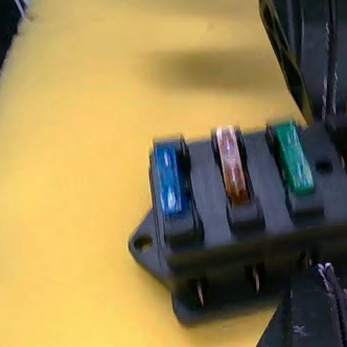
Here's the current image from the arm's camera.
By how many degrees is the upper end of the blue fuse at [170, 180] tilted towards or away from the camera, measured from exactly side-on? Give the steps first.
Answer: Ends: upper [162, 144]; lower [178, 216]
Axis, lower to upper (right, down, forward): x=-0.15, y=-0.75, z=0.65
Result: away by 40 degrees
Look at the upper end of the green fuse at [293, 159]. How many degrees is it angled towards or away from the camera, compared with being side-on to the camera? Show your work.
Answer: Ends: upper [284, 123]; lower [303, 195]
Axis, lower to upper (right, down, forward): x=-0.05, y=-0.78, z=0.63
Result: away by 38 degrees
